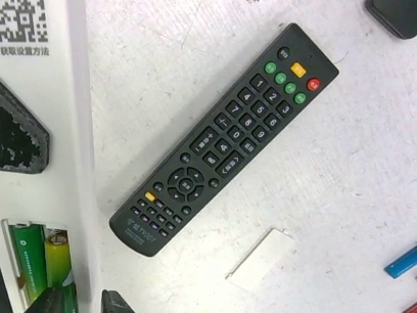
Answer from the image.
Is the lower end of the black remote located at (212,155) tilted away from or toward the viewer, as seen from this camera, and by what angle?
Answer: Away from the viewer by 2°.
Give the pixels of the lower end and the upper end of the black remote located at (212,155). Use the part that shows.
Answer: (125,244) and (319,45)
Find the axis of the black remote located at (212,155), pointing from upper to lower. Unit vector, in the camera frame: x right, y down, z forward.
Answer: x=-0.69, y=0.72, z=0.04
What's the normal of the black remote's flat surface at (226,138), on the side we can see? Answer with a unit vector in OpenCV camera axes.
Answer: x=0.20, y=0.24, z=-0.95
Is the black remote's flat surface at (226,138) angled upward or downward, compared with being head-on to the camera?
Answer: Downward.
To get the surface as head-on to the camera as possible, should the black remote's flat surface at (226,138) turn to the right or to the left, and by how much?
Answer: Turn it to the left by 14°.
